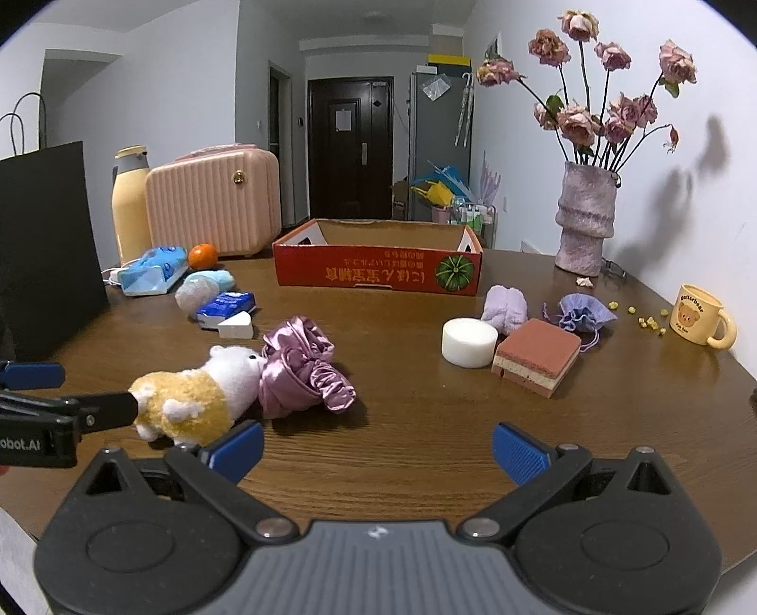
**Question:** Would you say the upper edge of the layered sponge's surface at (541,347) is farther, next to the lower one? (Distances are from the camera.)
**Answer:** Yes.

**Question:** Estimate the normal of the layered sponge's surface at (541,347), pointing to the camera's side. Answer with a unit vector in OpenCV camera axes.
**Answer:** (-0.01, -0.90, -0.43)

